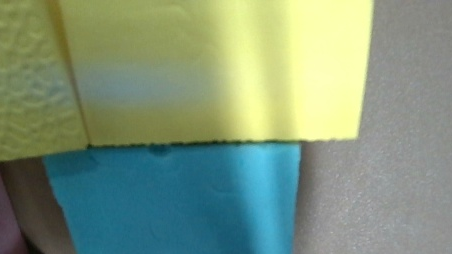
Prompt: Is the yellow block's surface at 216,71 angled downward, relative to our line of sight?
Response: Yes

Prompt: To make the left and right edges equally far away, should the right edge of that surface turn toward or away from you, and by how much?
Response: Turn it 6° away from me

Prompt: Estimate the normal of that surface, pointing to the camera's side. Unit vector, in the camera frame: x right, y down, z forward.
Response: x=-0.07, y=0.28, z=-0.96

